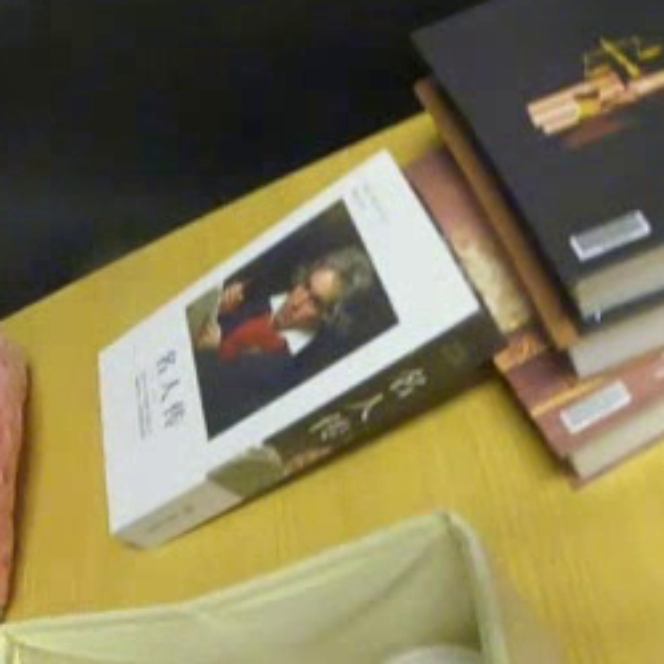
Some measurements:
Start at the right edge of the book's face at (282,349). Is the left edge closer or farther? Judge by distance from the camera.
farther
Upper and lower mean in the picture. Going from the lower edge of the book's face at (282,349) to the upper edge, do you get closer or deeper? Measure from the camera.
deeper
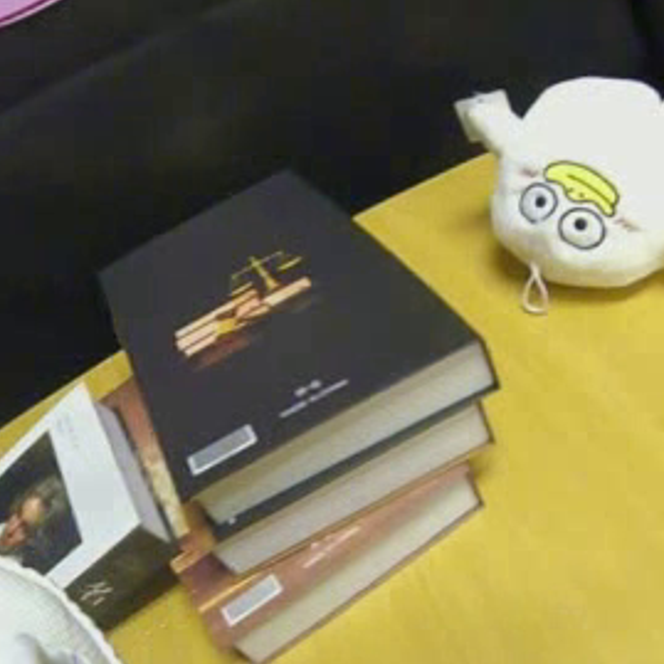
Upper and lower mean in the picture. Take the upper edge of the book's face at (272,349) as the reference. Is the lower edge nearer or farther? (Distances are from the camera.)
nearer
